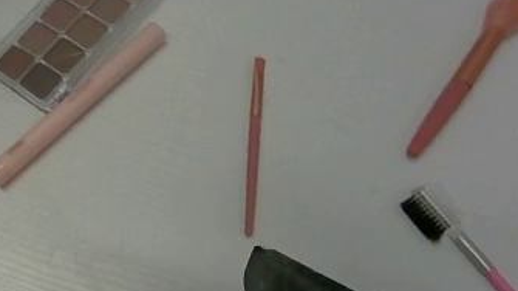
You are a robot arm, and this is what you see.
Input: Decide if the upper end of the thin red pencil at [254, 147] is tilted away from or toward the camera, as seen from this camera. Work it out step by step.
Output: Ends: upper [259, 58]; lower [248, 236]
Axis, lower to upper (right, down, forward): (0.04, -0.91, 0.41)
Result: away
